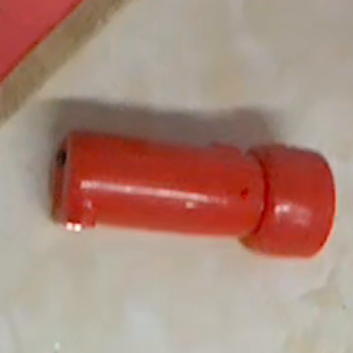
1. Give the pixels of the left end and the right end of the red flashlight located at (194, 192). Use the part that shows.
(55, 173) and (334, 212)
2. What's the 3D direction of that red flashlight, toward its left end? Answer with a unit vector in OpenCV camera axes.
x=-0.91, y=-0.12, z=-0.39
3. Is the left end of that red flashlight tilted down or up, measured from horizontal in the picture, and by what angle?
8 degrees up.
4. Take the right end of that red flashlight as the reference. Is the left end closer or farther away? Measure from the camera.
Closer.
